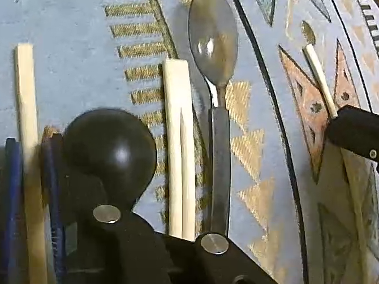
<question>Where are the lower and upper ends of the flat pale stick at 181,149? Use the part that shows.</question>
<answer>180,240 and 174,57</answer>
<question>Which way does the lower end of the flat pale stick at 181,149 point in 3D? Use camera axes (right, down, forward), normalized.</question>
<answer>x=0.07, y=0.99, z=-0.13</answer>
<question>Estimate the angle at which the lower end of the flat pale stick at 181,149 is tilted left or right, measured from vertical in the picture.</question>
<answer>right by 2 deg</answer>
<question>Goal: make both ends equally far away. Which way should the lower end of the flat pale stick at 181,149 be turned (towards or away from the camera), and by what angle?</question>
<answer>turn it away from the camera by 7 deg</answer>
